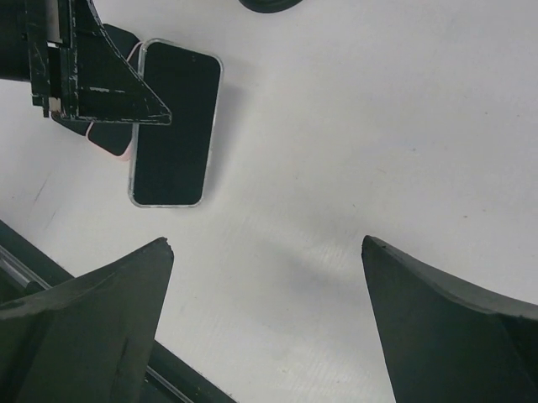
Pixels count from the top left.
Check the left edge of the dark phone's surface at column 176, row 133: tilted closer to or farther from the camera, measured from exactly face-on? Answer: closer to the camera
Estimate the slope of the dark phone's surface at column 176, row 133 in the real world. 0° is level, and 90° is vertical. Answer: 59°
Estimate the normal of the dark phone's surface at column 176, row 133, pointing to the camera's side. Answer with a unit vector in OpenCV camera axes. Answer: [0.57, 0.30, -0.77]
